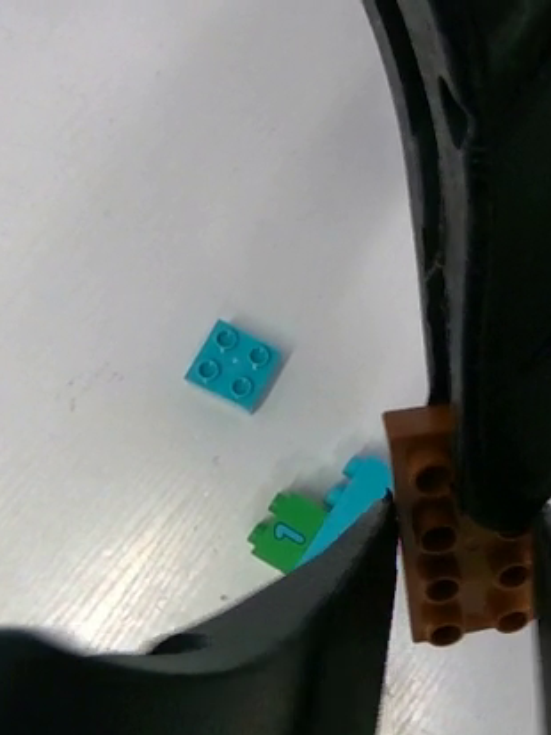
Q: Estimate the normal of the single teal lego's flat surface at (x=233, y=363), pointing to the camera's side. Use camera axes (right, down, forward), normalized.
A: x=-0.03, y=-0.18, z=-0.98
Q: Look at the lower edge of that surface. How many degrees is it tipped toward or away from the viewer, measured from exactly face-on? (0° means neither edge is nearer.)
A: 11 degrees toward
